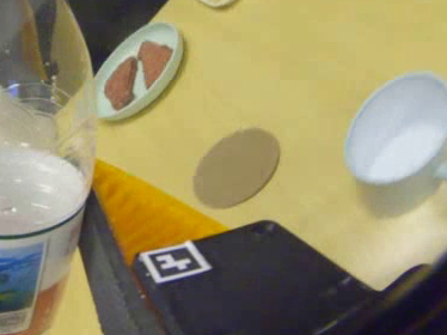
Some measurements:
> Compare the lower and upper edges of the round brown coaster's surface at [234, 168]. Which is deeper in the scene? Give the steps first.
Normal (right, down, forward): (-0.49, -0.44, -0.76)
Result: the upper edge
